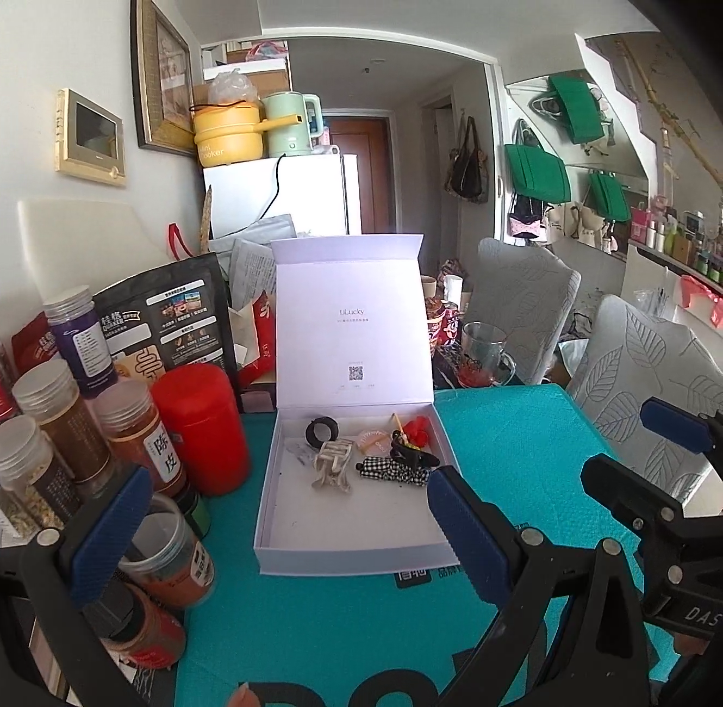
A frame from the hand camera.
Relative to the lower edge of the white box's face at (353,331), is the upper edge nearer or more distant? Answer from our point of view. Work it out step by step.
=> Normal (right, down, forward): [0.08, -0.21, -0.97]
Result: More distant.
